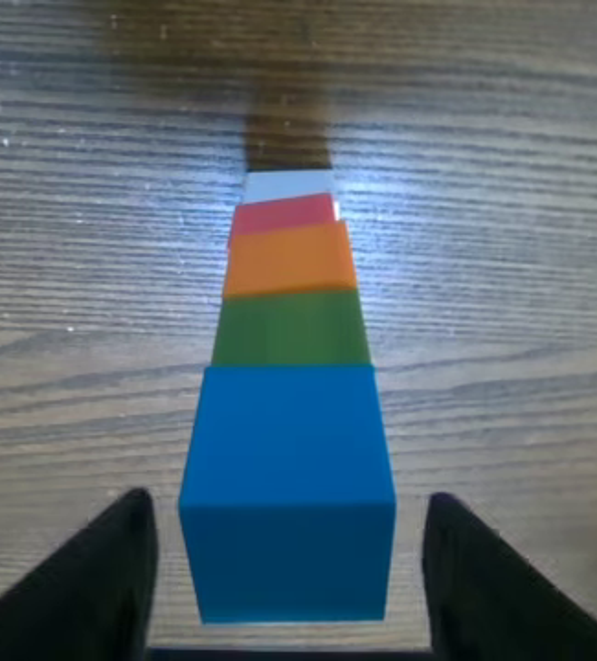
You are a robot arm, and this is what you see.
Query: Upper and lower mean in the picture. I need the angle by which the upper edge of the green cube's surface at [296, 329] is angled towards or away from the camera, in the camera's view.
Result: 55 degrees away
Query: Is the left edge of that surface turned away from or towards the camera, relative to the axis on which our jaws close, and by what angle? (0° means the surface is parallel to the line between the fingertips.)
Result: 1 degree away
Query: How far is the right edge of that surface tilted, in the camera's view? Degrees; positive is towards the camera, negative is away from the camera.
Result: 0
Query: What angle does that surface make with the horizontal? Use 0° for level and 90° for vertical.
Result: 88 degrees
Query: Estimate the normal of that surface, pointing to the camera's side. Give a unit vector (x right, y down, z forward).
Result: [0.00, -0.82, -0.57]
